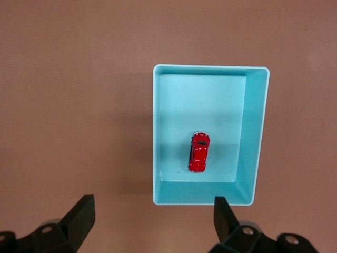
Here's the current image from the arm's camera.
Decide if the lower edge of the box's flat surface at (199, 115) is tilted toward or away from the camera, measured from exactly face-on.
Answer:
Away from the camera.
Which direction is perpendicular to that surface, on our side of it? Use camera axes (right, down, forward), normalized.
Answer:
(0.00, 0.21, -0.98)
